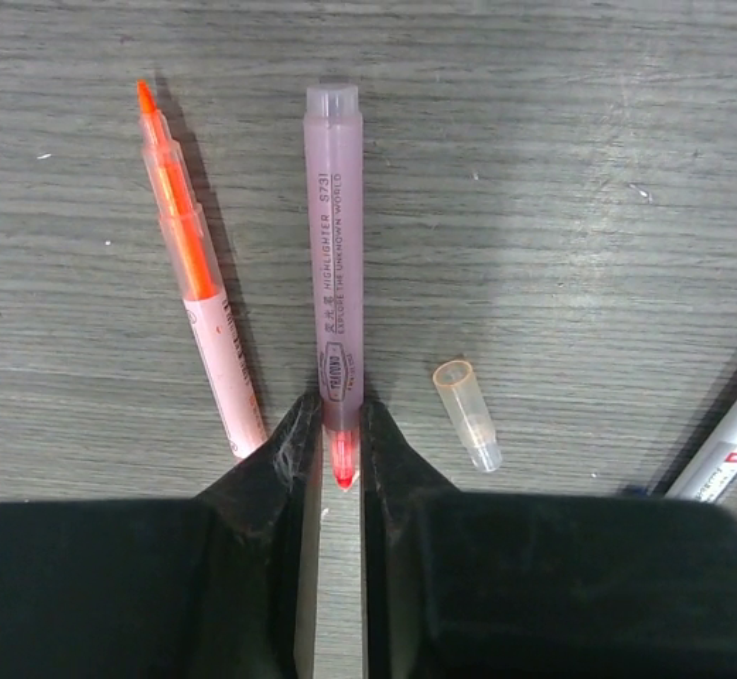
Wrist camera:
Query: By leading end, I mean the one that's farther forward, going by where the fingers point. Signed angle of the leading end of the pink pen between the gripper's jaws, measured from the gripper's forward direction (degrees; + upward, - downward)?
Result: 72
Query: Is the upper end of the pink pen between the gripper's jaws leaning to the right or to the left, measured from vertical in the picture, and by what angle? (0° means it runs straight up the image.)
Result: Left by 1 deg
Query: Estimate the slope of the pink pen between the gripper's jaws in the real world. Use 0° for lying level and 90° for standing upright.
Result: 0 deg
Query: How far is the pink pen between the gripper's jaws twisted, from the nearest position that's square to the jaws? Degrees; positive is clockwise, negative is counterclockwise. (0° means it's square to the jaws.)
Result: -2
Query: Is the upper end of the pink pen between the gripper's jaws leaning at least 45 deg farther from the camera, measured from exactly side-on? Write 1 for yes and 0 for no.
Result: 0
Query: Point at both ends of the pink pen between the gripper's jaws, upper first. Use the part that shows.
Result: x=333, y=85 and x=342, y=488
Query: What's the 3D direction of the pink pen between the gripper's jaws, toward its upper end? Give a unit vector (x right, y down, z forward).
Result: x=0.01, y=-0.85, z=-0.53
